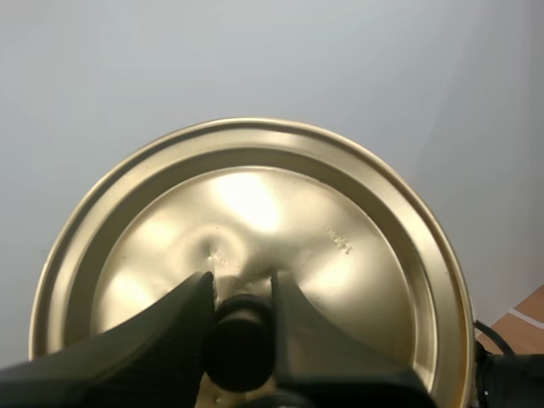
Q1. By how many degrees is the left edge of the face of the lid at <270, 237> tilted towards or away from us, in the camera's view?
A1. away from us by 3 degrees

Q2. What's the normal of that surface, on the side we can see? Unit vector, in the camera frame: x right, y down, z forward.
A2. (-0.05, -0.13, -0.99)

